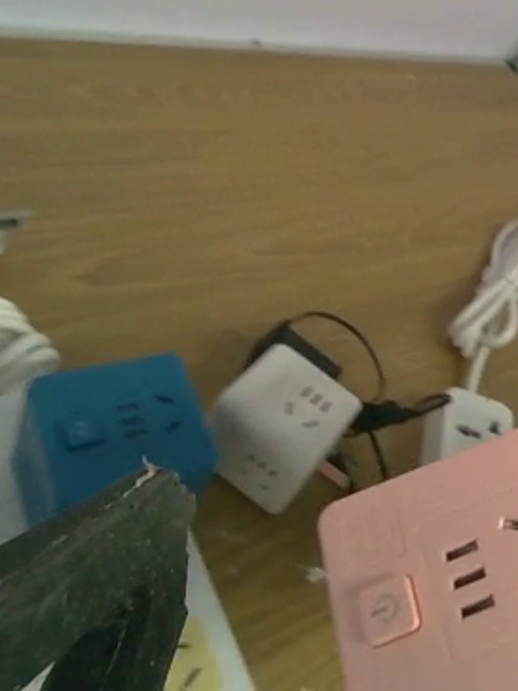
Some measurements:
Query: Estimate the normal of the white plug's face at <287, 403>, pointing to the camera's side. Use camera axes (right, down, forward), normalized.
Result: (0.28, -0.57, -0.78)
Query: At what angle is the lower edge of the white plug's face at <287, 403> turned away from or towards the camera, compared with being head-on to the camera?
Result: Towards the camera by 33 degrees
